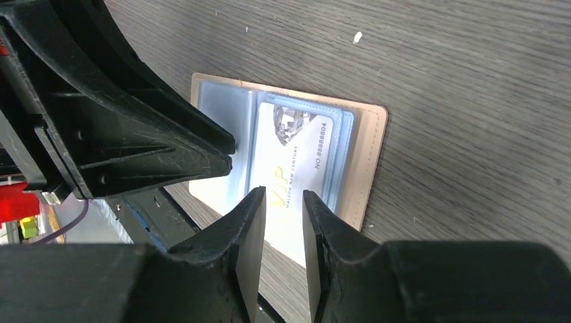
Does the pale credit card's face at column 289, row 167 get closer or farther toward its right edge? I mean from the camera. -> Closer.
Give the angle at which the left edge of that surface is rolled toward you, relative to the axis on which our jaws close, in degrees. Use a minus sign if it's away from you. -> -40
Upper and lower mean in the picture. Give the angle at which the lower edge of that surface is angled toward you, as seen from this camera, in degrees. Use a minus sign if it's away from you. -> -13
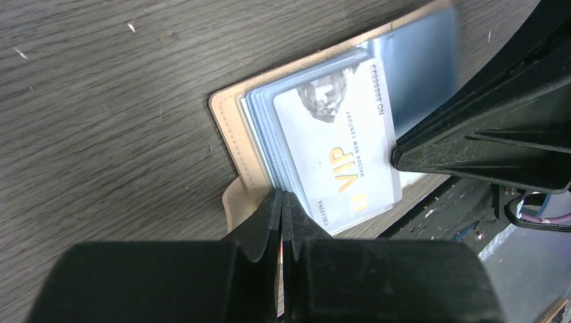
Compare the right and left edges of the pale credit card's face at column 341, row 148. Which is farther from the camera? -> The right edge.
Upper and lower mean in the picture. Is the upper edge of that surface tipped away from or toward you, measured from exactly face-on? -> Toward.
